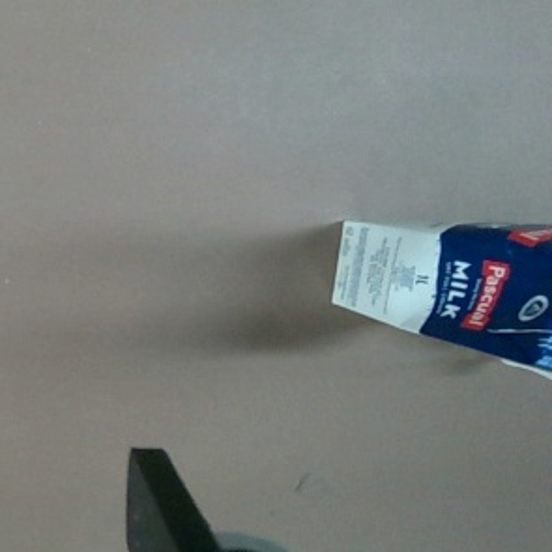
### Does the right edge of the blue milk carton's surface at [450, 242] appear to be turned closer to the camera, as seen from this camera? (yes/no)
Yes.

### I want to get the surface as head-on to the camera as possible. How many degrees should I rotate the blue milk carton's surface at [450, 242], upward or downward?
Turn it downward by 9°.

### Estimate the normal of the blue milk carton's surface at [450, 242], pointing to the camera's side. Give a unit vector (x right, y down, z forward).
[-0.82, -0.10, -0.56]

